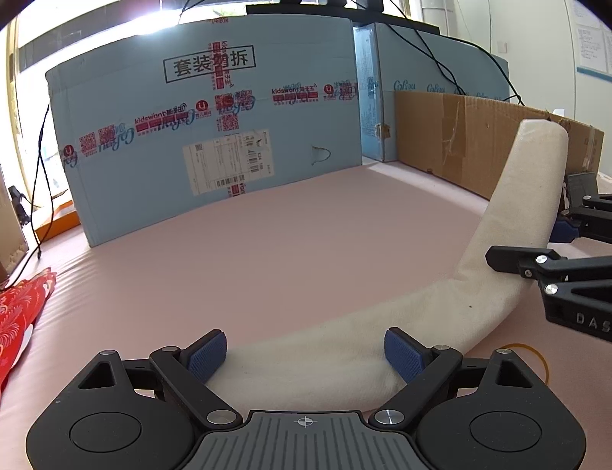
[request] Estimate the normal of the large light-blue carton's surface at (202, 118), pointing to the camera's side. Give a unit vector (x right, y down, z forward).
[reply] x=0.45, y=0.35, z=-0.82
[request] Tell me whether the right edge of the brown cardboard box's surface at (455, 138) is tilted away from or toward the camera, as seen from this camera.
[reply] toward the camera
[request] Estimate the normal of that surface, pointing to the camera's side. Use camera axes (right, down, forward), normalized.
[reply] x=-0.94, y=0.27, z=-0.22
